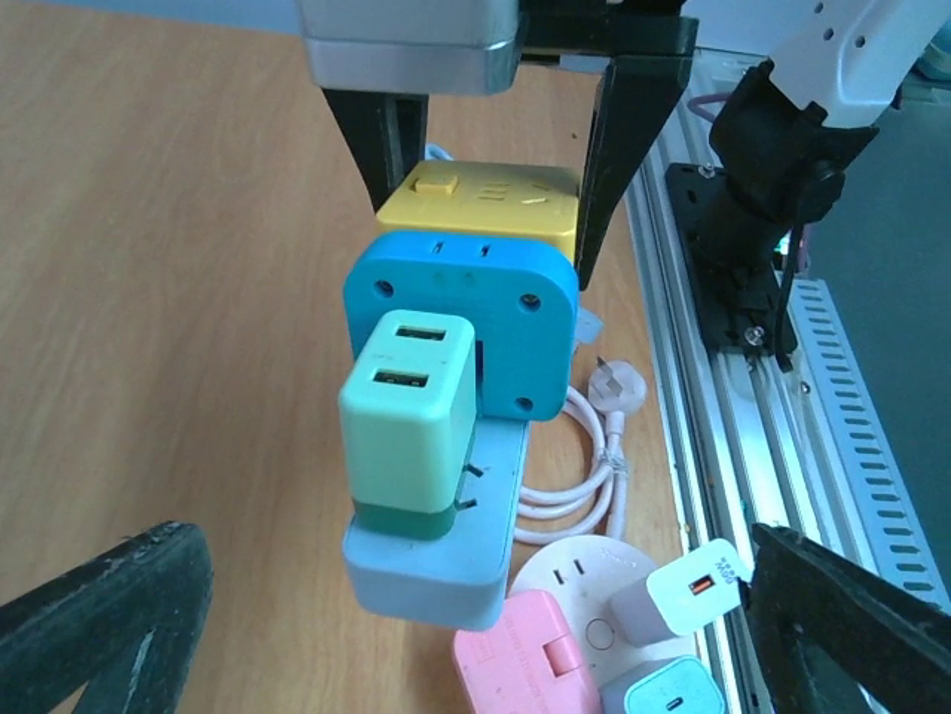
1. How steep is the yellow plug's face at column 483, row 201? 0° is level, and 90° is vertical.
22 deg
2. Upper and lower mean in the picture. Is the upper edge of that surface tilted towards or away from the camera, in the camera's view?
away
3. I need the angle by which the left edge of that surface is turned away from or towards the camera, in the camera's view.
0 deg
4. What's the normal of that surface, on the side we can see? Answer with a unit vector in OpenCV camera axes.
x=0.00, y=-0.79, z=-0.61
